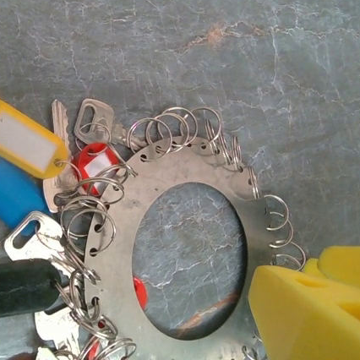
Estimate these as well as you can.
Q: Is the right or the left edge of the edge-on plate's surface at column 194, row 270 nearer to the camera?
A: Left.
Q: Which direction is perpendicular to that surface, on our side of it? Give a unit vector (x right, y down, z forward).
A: (0.66, -0.05, -0.75)
